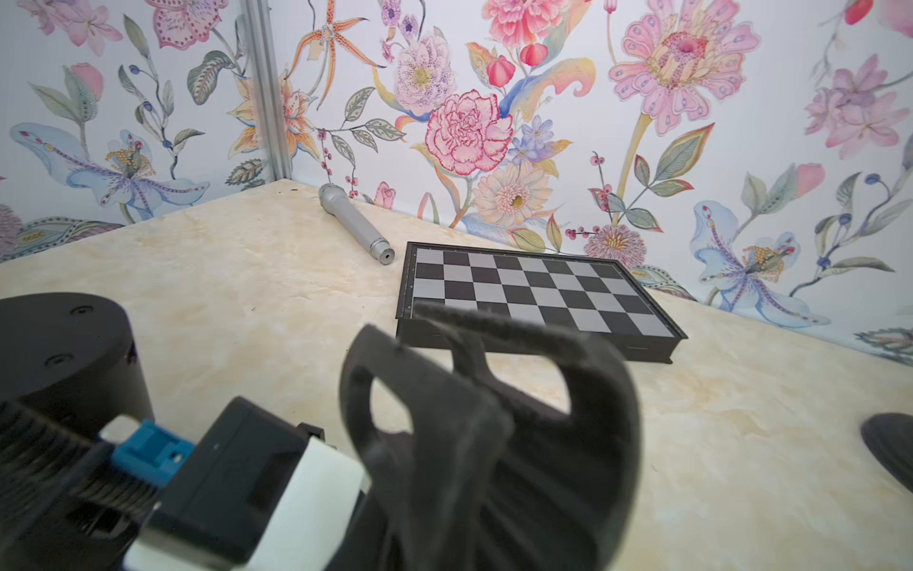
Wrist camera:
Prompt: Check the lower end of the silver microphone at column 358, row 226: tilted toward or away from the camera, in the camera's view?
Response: Toward the camera

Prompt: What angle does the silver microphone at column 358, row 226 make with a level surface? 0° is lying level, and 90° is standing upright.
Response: 5°

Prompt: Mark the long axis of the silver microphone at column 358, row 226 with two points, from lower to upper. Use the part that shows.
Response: column 393, row 261 and column 320, row 187

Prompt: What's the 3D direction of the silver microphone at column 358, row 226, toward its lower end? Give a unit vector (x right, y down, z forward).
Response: [0.65, 0.55, -0.52]

